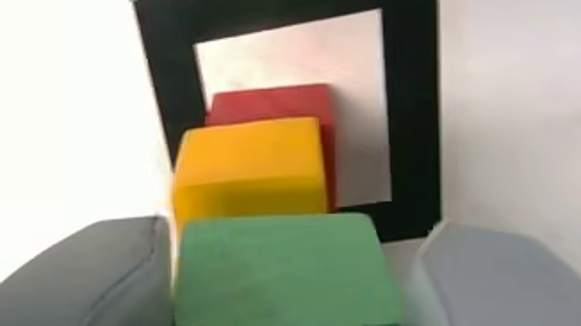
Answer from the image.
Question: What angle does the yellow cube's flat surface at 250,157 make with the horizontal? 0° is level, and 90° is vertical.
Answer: 86 deg

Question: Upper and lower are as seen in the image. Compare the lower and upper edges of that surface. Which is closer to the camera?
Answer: Lower

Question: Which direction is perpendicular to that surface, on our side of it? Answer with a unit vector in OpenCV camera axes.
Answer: x=-0.06, y=-0.88, z=-0.47

